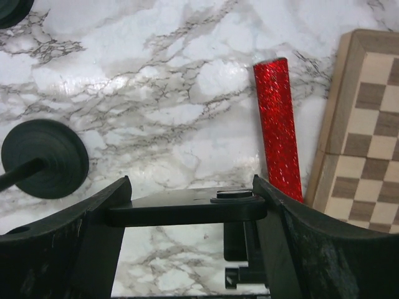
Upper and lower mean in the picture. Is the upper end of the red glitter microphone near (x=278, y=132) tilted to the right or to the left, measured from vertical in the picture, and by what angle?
8° to the left
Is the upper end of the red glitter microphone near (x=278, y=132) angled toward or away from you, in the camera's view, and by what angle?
11° toward me
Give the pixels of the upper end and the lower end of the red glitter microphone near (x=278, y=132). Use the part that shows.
(x=268, y=60) and (x=288, y=203)
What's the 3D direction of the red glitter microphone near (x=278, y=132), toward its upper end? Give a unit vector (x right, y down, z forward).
x=-0.20, y=-0.96, z=-0.19
